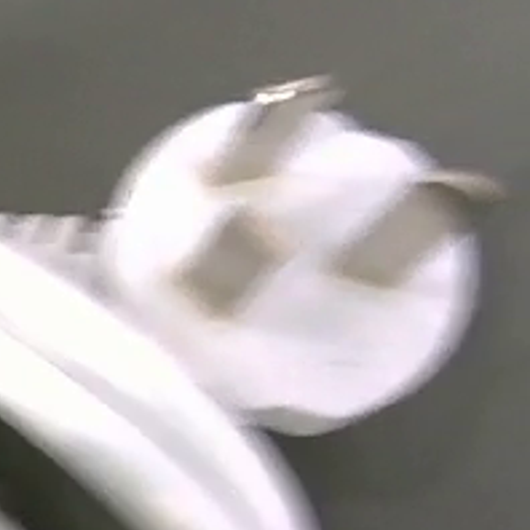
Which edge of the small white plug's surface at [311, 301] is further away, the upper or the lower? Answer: The upper edge
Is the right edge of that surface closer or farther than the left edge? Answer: Farther
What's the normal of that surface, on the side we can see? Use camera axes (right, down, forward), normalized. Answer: [0.24, -0.17, -0.95]
